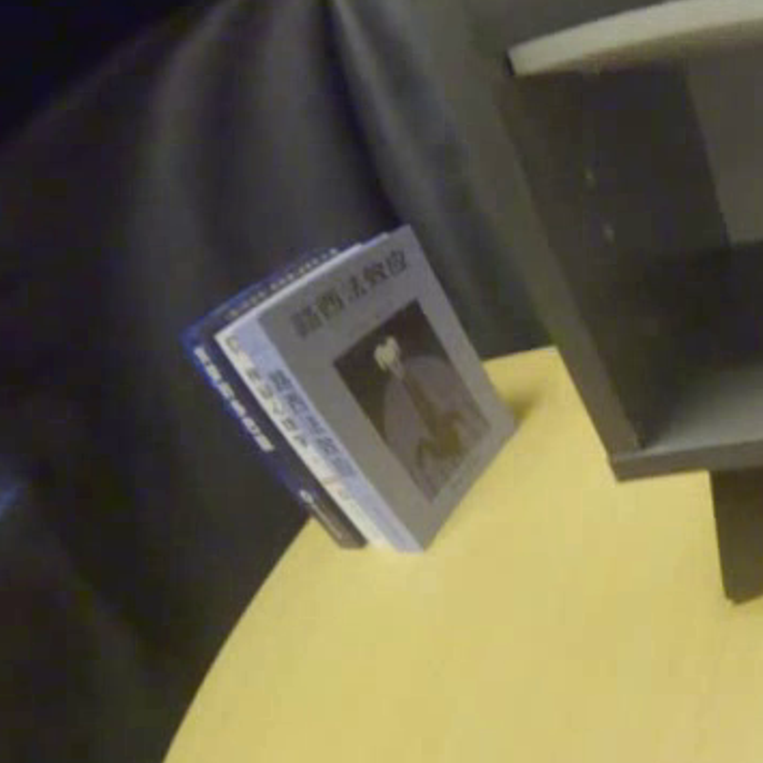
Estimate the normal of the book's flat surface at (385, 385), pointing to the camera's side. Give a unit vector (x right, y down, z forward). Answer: x=0.66, y=-0.13, z=-0.74
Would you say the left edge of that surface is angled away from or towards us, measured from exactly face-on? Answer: towards
